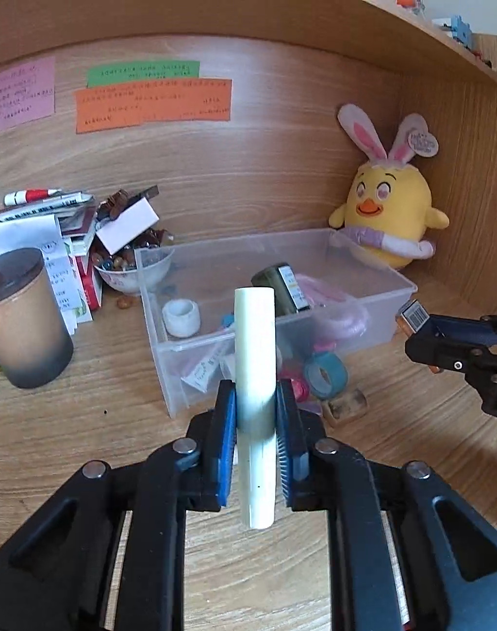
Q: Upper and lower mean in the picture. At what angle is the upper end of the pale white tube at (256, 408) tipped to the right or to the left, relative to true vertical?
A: left by 8 deg
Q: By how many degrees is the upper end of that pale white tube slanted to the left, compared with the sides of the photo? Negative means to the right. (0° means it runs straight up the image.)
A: 1
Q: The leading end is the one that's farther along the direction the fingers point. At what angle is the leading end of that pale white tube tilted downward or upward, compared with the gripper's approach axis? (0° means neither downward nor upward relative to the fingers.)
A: up by 72 deg
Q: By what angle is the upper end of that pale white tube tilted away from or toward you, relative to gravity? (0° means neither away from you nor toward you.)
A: away by 39 deg
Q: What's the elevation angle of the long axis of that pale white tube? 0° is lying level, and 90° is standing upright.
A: 51 deg
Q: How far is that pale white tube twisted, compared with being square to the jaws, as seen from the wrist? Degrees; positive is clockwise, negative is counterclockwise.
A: -2
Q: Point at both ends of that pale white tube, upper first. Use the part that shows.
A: (253, 287) and (259, 528)
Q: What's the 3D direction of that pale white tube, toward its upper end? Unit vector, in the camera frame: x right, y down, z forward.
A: (-0.02, -1.00, 0.03)
